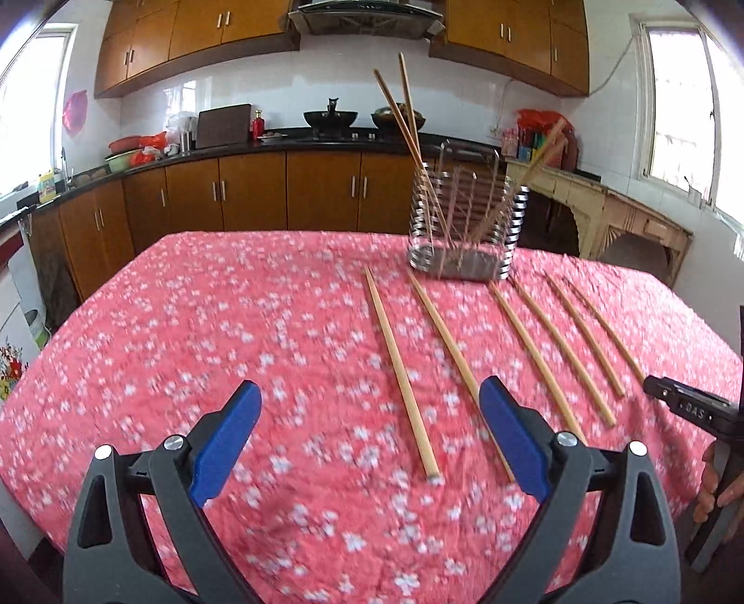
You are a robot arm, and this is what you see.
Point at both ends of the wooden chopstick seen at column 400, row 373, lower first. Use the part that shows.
column 434, row 477 and column 366, row 267

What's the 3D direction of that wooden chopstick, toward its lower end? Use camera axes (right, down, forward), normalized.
[0.16, 0.53, -0.83]

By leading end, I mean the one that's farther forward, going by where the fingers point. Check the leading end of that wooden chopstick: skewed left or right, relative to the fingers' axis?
Left

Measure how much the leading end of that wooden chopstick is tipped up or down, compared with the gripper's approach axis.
Up by 17 degrees

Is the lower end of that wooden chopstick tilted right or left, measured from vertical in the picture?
Right

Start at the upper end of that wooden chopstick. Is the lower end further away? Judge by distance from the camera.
No

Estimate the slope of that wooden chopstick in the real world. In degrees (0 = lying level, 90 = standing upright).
1 degree

